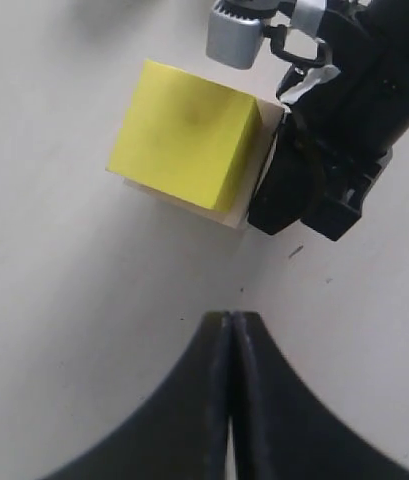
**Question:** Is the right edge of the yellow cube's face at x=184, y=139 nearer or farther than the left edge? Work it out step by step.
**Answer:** Normal (right, down, forward): x=-0.17, y=0.04, z=-0.99
Result: Nearer

